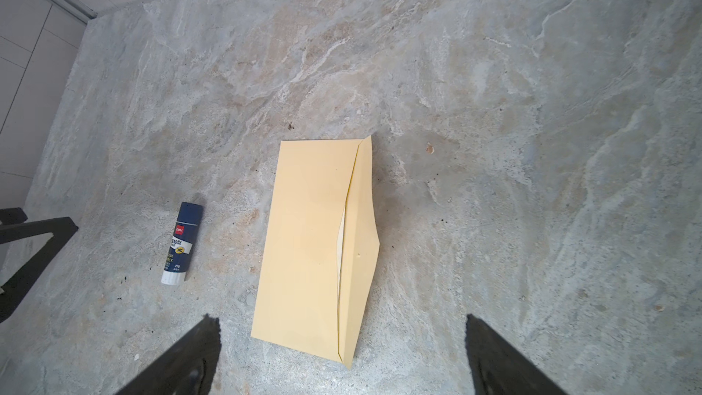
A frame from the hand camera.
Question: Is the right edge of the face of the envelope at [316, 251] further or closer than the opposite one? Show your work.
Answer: Normal (right, down, forward): x=-0.27, y=-0.20, z=-0.94
Result: Closer.

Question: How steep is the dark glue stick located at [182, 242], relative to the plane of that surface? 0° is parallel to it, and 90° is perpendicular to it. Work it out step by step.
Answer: Ends: upper [192, 203]; lower [172, 284]
Axis, lower to upper (right, down, forward): x=0.15, y=-0.98, z=0.16
Other normal: x=-0.27, y=-0.20, z=-0.94
Result: 0 degrees.

